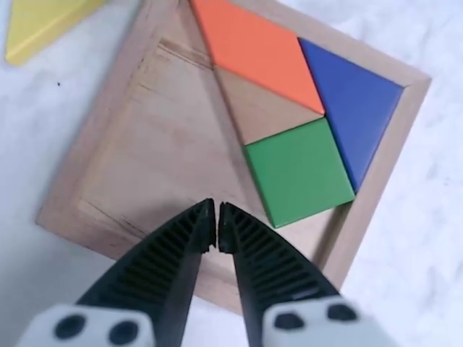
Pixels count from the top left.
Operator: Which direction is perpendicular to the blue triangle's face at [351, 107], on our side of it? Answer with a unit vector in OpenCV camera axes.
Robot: (0.05, -0.05, -1.00)
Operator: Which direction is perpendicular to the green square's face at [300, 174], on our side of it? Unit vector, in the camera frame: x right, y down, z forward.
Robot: (0.00, -0.05, -1.00)
